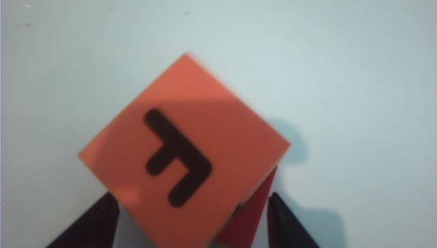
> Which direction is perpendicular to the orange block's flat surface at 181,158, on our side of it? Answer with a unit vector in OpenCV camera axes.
x=-0.10, y=-0.24, z=-0.97
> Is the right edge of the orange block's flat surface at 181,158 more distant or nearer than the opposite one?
Nearer.
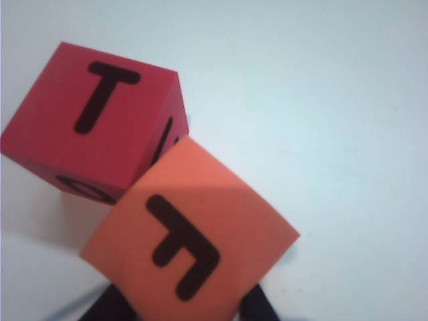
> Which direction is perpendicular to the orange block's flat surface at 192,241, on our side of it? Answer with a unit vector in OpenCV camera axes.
x=0.03, y=-0.34, z=-0.94
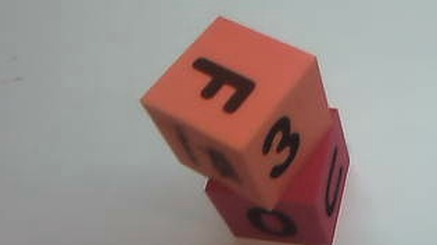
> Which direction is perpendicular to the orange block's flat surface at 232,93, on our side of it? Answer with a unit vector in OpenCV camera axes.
x=-0.28, y=-0.53, z=-0.80
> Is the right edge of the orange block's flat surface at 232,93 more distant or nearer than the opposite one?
Nearer.
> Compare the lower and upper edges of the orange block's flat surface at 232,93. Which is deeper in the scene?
The upper edge.
